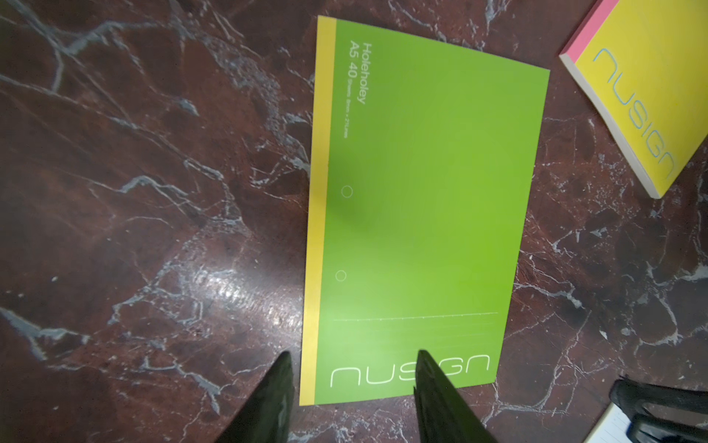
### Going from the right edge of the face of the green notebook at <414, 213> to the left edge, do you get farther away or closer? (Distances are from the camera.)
closer

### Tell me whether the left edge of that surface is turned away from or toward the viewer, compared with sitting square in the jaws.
toward

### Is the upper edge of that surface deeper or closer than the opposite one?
closer

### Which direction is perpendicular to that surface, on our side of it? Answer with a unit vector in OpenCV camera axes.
(0.24, 0.18, -0.95)

